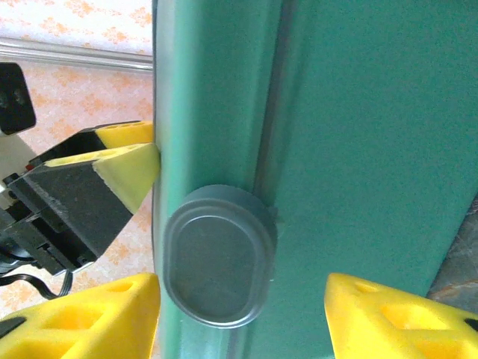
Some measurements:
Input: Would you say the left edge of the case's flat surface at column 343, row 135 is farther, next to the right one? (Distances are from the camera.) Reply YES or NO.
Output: NO
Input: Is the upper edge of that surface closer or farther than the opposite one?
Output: closer
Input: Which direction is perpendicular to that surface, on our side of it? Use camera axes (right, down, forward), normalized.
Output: (0.34, 0.38, -0.86)
